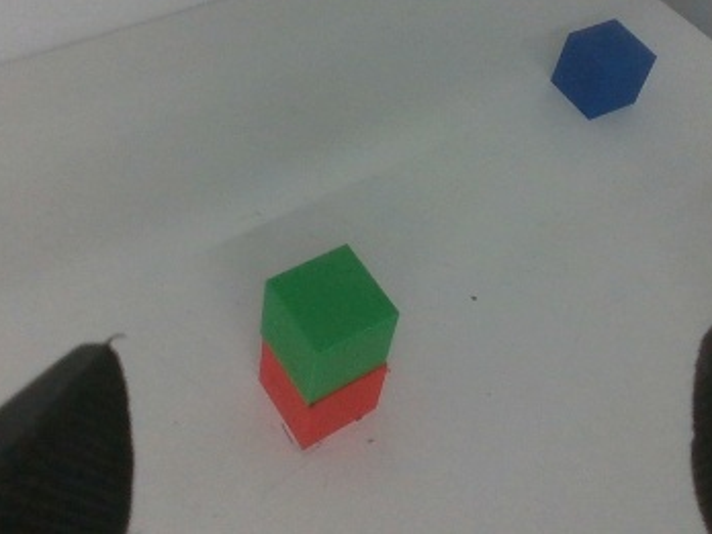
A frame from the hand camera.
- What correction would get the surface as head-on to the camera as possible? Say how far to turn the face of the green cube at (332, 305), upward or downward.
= turn it down by 30°
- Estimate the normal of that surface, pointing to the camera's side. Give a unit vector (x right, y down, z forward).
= x=0.05, y=-0.54, z=-0.84
